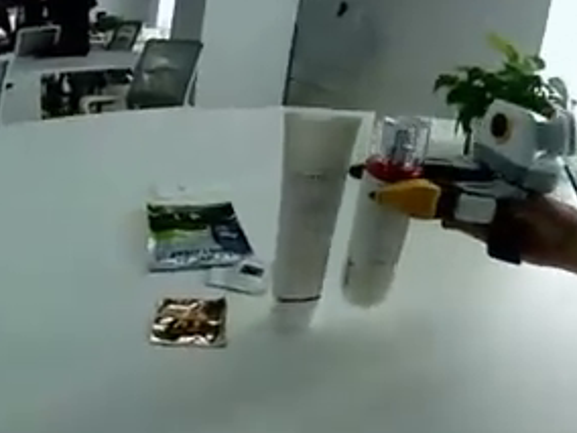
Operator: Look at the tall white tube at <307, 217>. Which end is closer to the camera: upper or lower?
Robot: Upper
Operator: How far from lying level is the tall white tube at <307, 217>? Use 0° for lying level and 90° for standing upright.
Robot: 88 deg
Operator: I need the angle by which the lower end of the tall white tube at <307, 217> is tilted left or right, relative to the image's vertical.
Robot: Left by 10 deg
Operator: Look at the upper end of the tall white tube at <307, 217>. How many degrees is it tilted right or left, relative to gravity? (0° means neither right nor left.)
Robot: 0 deg
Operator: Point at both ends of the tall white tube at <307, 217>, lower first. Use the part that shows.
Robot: <289, 325> and <325, 110>
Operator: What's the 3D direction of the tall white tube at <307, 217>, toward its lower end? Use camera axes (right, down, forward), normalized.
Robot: (-0.13, 0.91, 0.39)
